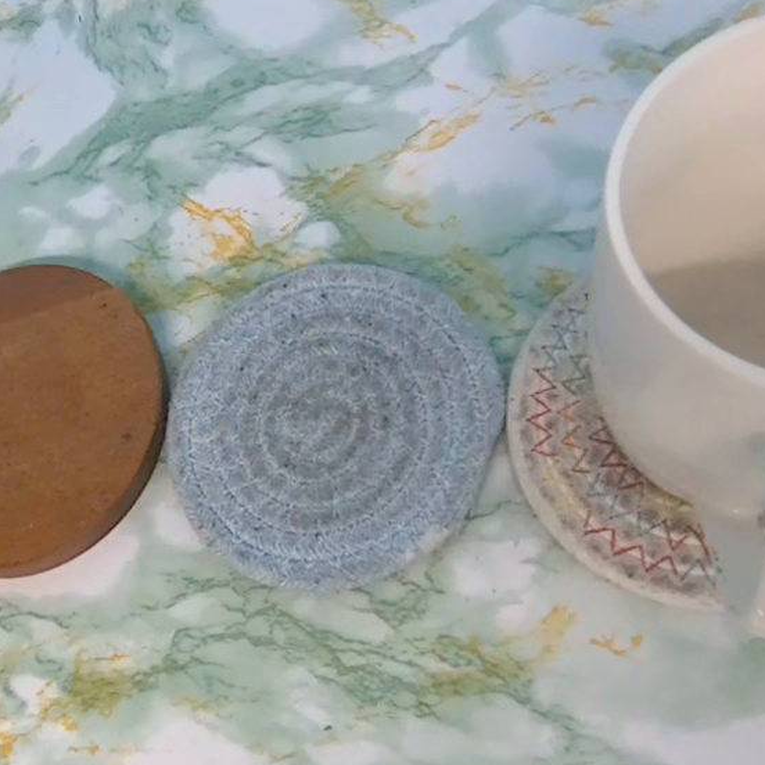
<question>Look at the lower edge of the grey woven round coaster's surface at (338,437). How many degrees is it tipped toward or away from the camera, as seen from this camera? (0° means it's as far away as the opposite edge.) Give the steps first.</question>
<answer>Normal (right, down, forward): x=-0.07, y=-0.43, z=-0.90
Result: 22° toward the camera.</answer>
